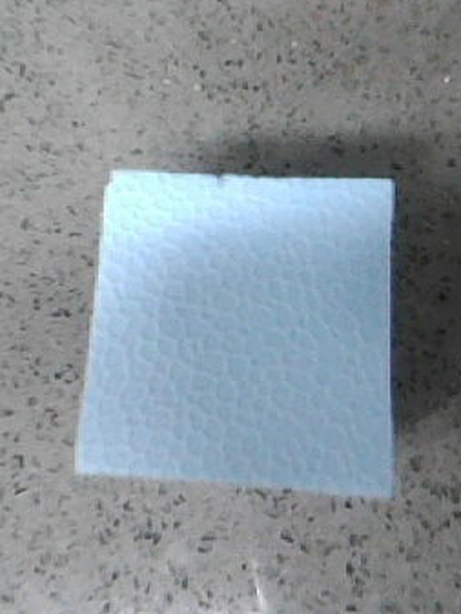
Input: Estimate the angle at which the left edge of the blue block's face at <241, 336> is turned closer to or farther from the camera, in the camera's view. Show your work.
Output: Normal (right, down, forward): [-0.07, -0.10, -0.99]
Result: farther by 3 degrees
